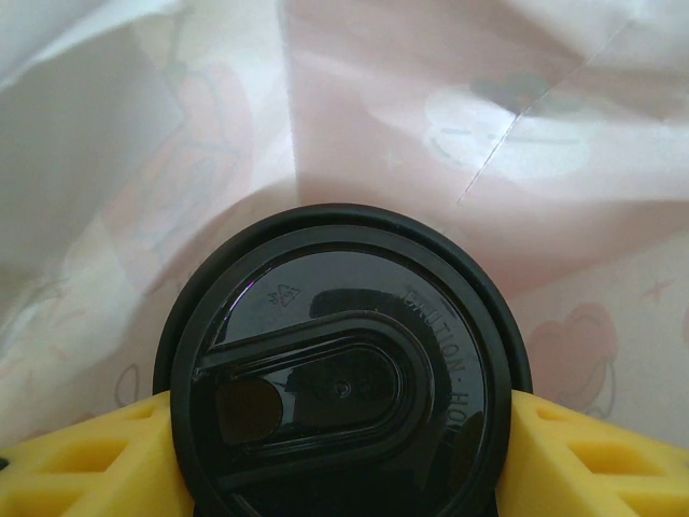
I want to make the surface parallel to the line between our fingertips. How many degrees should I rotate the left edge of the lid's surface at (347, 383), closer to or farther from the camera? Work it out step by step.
Normal (right, down, forward): [0.04, -0.22, -0.98]
Line between the fingertips: [1.00, -0.02, -0.01]
Result: turn it farther from the camera by 3 deg

